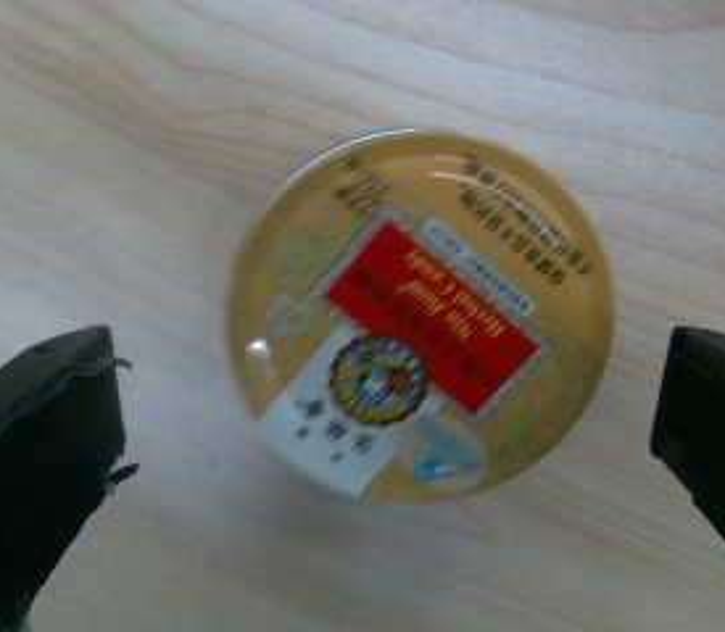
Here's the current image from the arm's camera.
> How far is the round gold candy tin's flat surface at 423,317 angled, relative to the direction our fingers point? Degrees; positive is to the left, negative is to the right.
-3
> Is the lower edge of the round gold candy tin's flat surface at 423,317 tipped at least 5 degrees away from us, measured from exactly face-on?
yes
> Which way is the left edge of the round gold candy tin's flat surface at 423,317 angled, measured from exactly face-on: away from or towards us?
towards
